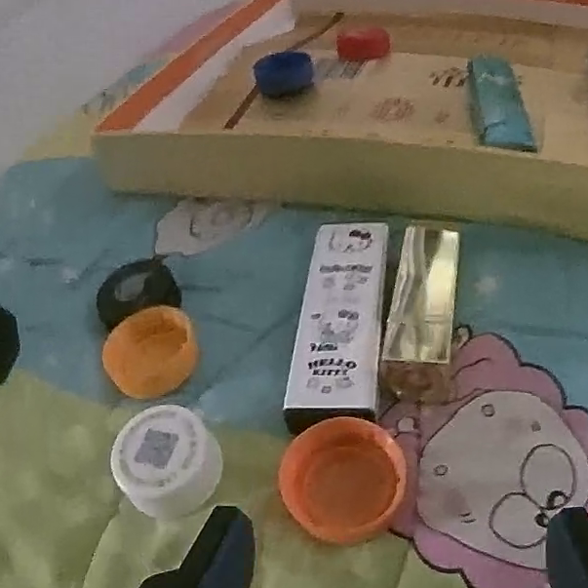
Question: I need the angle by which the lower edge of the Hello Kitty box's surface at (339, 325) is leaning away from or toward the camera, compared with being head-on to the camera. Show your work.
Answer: Normal (right, down, forward): [-0.20, -0.70, -0.69]
Result: Toward by 42°.

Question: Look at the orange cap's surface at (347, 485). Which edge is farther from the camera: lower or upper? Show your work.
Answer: Normal (right, down, forward): [-0.25, -0.59, -0.77]
Result: Upper.

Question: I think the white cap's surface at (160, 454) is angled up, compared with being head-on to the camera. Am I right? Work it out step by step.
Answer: Normal (right, down, forward): [-0.20, -0.67, -0.71]
Result: Yep.

